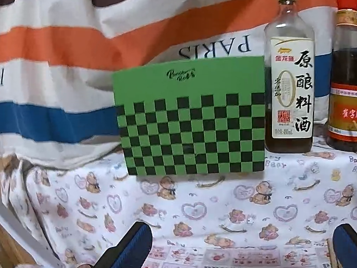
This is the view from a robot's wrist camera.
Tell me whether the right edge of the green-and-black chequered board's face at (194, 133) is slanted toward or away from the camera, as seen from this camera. Toward the camera.
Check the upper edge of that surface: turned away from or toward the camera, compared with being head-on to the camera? Toward the camera.
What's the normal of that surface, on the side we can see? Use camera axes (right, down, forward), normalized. x=-0.23, y=0.29, z=-0.93
